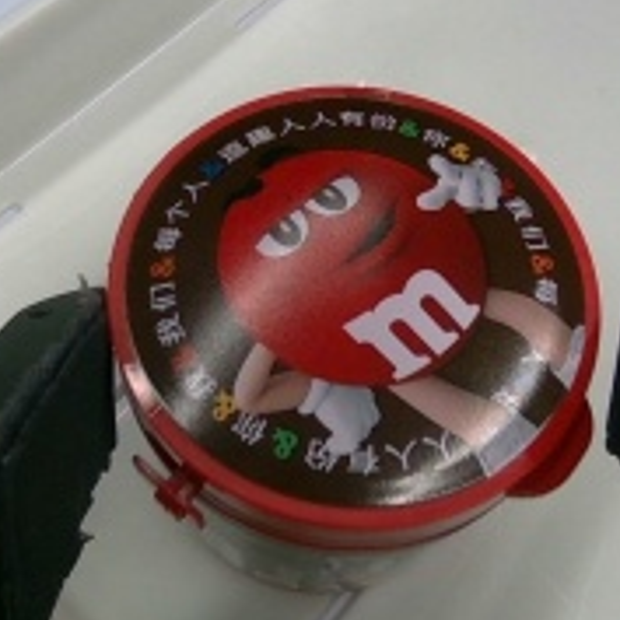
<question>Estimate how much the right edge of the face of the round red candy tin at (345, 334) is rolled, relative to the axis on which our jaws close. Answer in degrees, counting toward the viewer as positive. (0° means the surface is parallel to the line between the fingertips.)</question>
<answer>-1</answer>
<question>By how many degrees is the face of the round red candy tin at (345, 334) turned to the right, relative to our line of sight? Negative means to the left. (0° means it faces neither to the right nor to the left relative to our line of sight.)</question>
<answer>5</answer>
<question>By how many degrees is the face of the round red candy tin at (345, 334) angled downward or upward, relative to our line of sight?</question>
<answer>23 degrees upward</answer>
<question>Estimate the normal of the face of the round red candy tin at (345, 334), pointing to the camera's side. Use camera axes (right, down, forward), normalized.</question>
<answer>[0.04, -0.42, -0.91]</answer>
